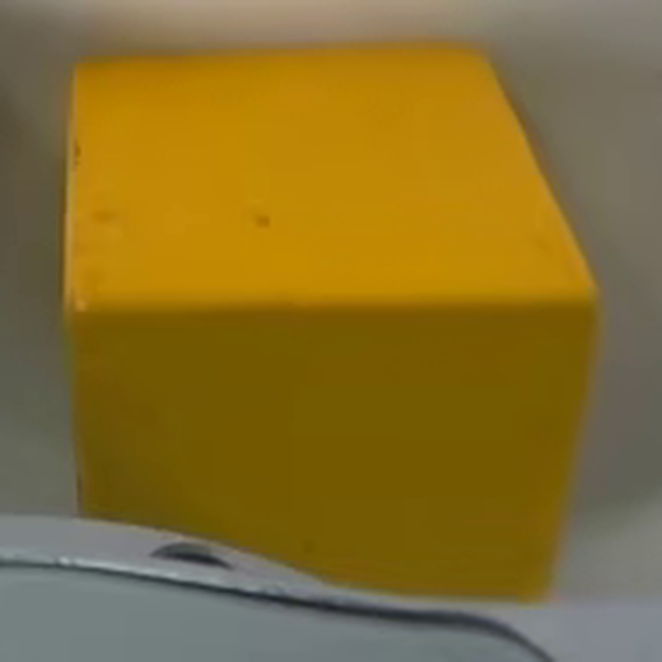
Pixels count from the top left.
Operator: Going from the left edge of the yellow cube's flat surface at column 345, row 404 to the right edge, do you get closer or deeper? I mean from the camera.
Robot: Deeper.
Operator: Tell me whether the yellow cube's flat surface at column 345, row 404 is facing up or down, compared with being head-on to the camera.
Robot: Down.
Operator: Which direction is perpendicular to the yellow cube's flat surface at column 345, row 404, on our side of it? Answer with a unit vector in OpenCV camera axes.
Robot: x=0.13, y=0.57, z=-0.81
